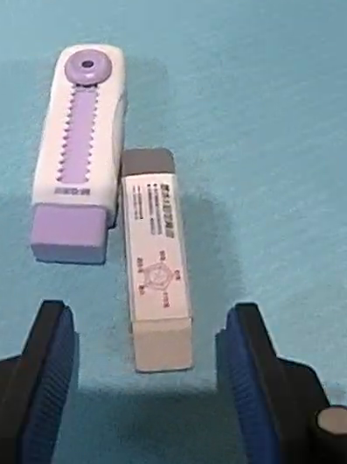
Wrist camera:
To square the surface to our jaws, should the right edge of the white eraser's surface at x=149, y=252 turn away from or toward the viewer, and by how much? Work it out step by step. Normal (right, down, forward): (0.07, -0.47, -0.88)
Line between the fingertips: (1.00, 0.00, 0.05)
Result: Turn it 2 deg toward the viewer.
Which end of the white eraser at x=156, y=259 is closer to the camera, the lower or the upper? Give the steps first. Ends: upper x=146, y=148; lower x=165, y=371
Axis, lower to upper (right, down, forward): (-0.09, -0.89, 0.45)
Result: Lower.
